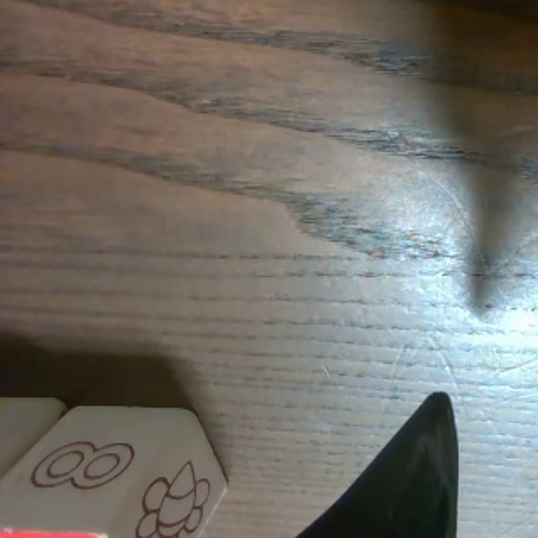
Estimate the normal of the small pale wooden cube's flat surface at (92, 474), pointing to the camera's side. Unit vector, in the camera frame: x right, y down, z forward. (-0.16, -0.76, -0.64)
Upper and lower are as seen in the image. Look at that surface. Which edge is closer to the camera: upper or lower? the lower edge
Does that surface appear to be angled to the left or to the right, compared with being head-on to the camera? to the left
